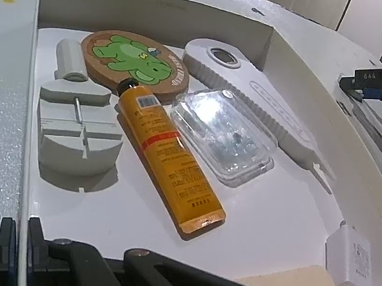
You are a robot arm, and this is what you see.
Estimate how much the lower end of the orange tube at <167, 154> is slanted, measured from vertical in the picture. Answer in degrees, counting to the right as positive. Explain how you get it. Ends: lower <205, 231>; upper <125, 79>
Result: 28
